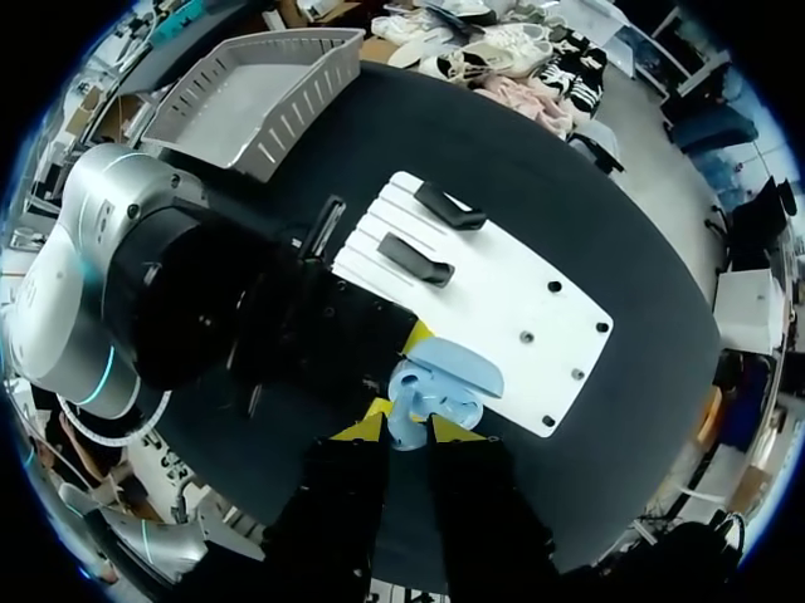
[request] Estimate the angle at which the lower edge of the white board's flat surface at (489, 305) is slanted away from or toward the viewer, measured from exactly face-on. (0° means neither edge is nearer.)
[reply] 1 deg toward
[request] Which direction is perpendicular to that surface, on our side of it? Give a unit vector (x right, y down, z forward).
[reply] x=-0.05, y=-0.03, z=-1.00
